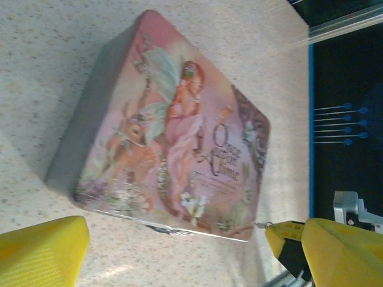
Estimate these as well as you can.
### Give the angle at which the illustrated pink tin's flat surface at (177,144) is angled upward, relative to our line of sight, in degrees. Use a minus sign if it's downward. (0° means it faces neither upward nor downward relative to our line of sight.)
1

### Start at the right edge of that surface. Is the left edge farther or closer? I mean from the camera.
Closer.

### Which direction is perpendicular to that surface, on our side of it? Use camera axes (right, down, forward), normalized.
[0.71, -0.02, -0.71]

